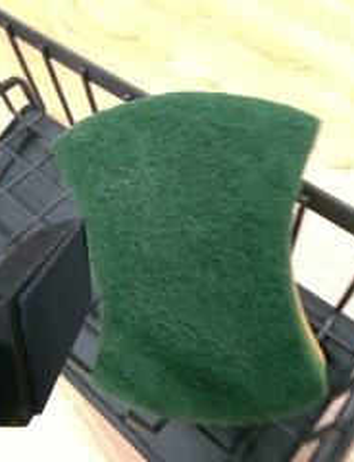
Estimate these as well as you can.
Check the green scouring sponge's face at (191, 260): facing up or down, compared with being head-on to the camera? Down
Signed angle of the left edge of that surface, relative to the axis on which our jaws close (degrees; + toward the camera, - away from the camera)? -10
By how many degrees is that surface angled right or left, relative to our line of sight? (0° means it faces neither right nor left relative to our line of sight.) 12 degrees left
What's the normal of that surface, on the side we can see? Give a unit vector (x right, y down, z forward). [-0.23, 0.17, -0.96]
